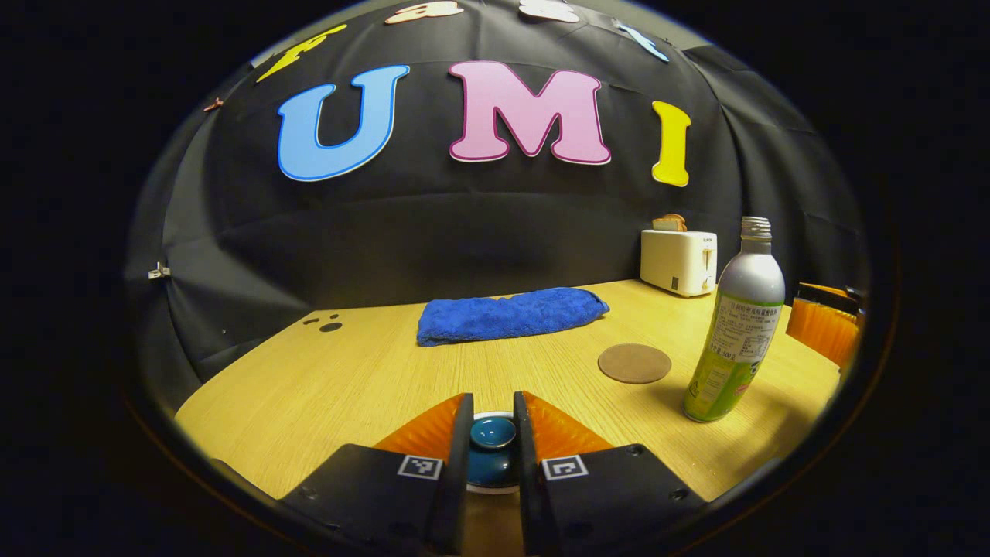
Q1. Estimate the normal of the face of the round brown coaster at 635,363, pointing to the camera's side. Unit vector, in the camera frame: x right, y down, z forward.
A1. [-0.09, -0.97, -0.21]

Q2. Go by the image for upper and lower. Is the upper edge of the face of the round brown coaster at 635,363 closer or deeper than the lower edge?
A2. deeper

